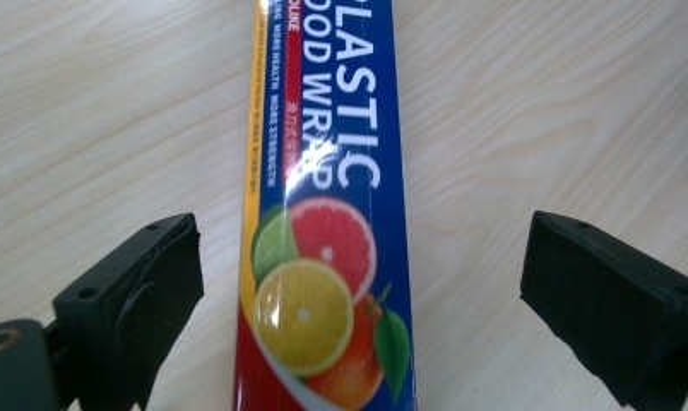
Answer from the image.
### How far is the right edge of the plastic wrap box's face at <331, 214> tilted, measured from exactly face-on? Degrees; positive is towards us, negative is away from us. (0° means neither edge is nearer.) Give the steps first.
Normal (right, down, forward): (0.18, -0.26, -0.95)
Result: -9

